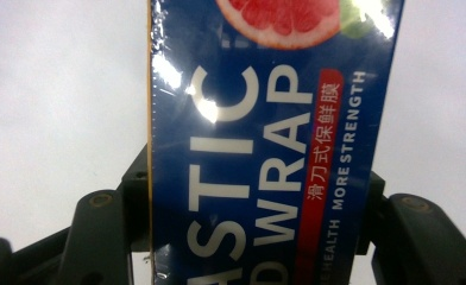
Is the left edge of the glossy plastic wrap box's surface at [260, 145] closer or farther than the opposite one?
Closer.
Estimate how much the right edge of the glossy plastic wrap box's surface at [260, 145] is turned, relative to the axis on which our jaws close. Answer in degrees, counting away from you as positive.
0
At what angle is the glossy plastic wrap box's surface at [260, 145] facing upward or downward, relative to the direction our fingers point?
3 degrees up.
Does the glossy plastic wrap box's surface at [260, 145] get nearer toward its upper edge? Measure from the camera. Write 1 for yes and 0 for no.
1
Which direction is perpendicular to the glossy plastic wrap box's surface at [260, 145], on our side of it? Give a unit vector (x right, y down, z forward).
x=0.08, y=0.27, z=-0.96
